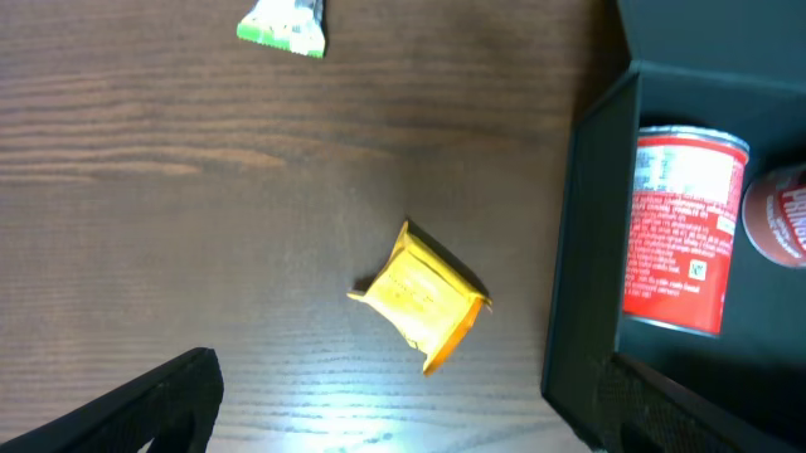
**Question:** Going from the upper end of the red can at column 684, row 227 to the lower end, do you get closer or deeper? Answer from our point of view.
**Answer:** Closer.

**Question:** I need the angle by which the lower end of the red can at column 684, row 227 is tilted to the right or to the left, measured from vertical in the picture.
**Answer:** 5 degrees left.

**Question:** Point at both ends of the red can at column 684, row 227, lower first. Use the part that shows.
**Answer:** column 674, row 328 and column 693, row 124

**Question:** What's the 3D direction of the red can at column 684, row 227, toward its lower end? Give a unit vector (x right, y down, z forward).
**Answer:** [-0.18, 0.98, -0.13]

